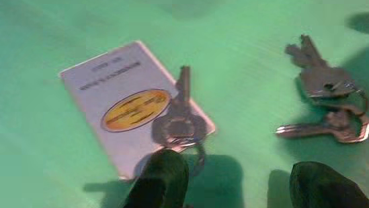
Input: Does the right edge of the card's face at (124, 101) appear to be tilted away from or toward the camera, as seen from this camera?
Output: toward
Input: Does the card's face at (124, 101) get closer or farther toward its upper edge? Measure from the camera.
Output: farther
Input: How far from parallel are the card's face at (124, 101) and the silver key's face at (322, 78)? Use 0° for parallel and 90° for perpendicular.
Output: 5°
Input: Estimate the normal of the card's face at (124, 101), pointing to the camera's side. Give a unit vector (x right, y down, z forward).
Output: (-0.11, -0.63, -0.77)
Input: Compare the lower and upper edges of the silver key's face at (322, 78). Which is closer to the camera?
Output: lower
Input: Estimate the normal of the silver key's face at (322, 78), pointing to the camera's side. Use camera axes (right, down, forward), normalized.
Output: (-0.12, -0.68, -0.72)
